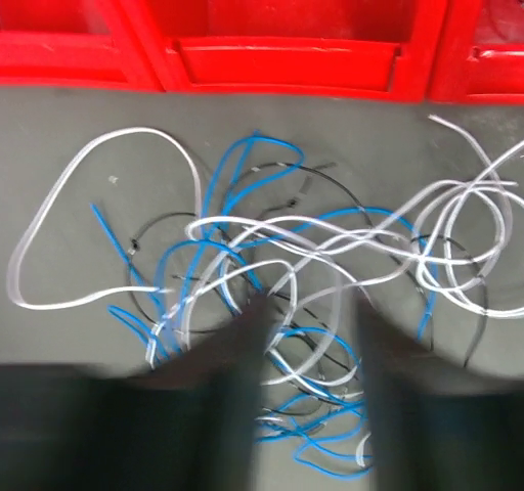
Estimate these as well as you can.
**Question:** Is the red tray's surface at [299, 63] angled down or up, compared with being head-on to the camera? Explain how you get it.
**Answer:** Normal (right, down, forward): [-0.19, 0.86, -0.48]
Result: Down

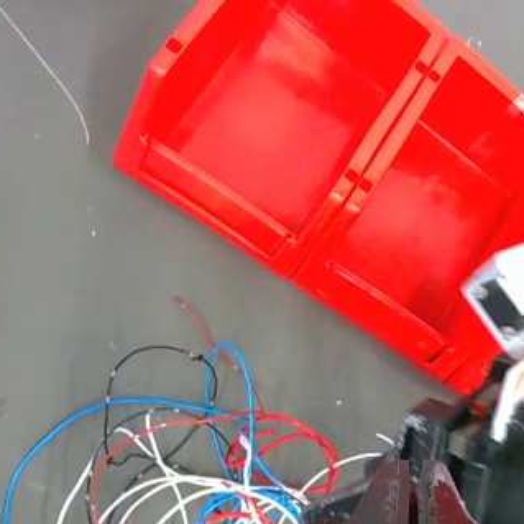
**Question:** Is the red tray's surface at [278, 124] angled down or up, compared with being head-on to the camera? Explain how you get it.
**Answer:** Normal (right, down, forward): [0.18, -0.25, -0.95]
Result: Up

